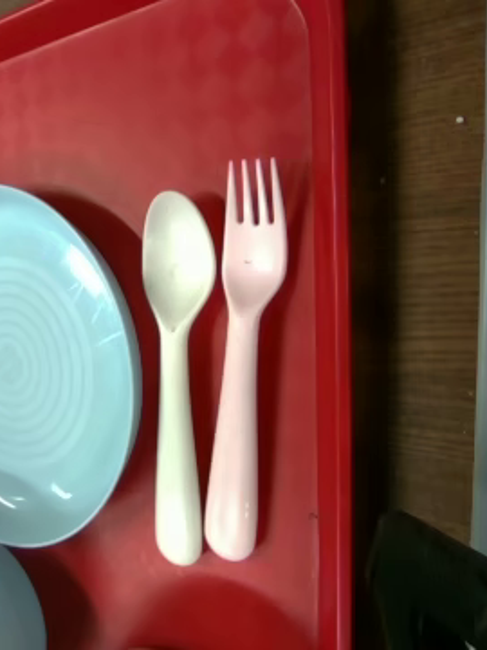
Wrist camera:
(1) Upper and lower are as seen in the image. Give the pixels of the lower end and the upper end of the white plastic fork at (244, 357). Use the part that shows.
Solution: (222, 558) and (264, 159)
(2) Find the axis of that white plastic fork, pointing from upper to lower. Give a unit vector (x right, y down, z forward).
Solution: x=-0.10, y=0.98, z=0.15
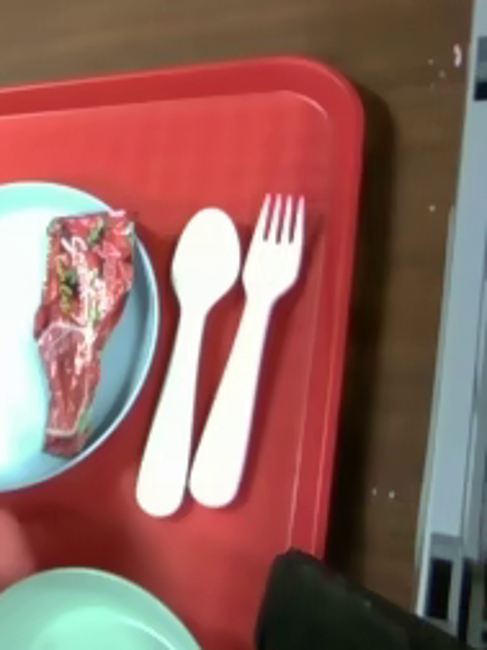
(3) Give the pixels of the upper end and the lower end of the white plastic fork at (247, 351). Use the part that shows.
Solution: (286, 195) and (208, 507)
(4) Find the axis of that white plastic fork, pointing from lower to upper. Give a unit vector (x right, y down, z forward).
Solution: x=0.22, y=-0.93, z=0.30
